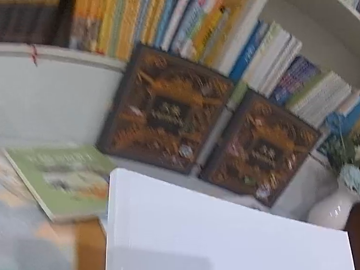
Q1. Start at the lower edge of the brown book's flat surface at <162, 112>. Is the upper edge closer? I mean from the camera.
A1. Yes

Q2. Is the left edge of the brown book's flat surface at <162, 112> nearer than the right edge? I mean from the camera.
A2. Yes

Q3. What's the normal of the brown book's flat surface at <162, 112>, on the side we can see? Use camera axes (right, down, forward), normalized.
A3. (0.24, 0.33, -0.91)

